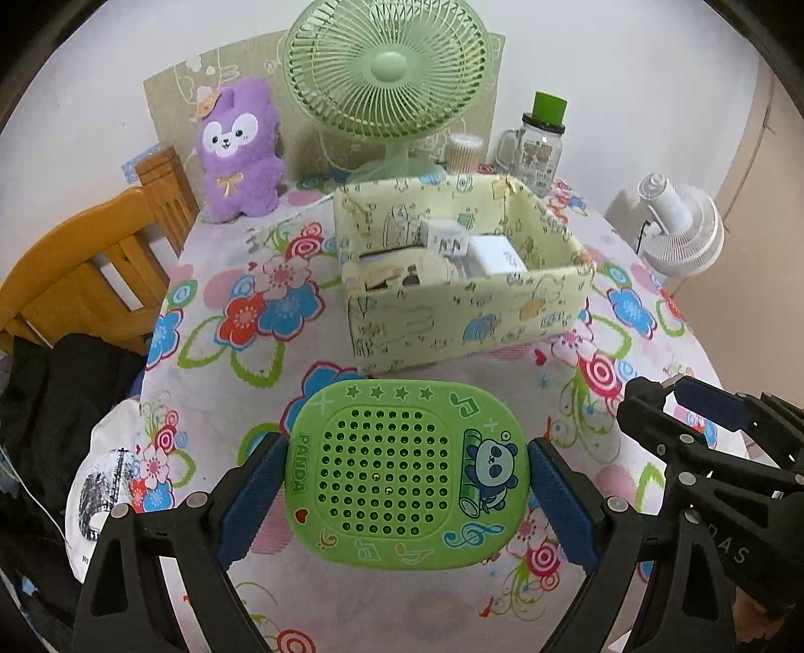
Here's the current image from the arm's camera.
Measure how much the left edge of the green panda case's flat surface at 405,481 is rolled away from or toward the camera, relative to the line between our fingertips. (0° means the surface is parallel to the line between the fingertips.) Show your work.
Normal (right, down, forward): (-0.02, -0.55, -0.83)
Line between the fingertips: (1.00, 0.01, 0.00)
Result: Away from the camera by 1 degree.

